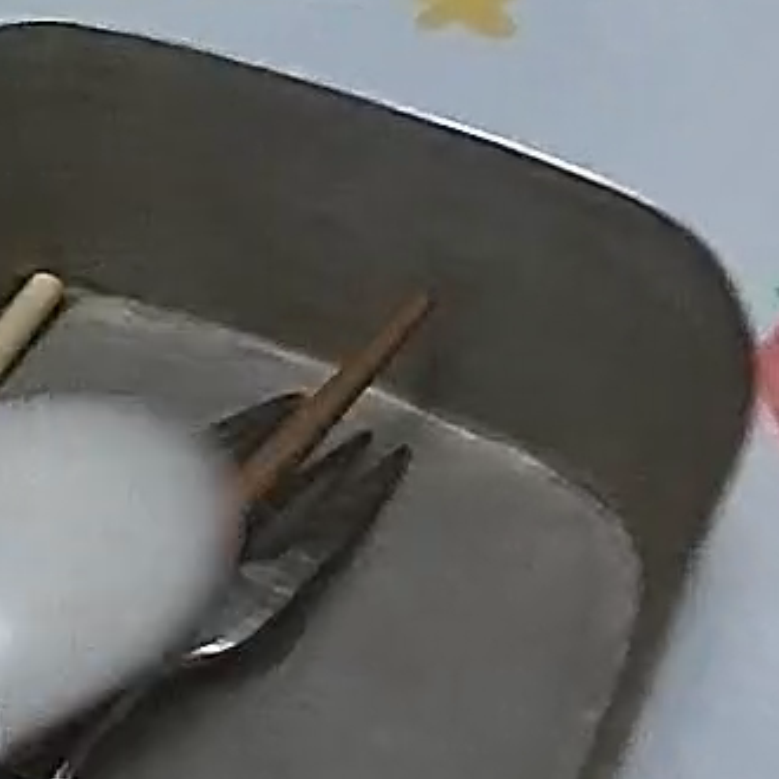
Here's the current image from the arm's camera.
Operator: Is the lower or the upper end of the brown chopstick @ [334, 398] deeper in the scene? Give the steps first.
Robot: Ends: lower [237, 499]; upper [430, 295]
Axis, upper to lower (right, down, forward): (-0.62, 0.66, -0.43)
Result: The upper end.
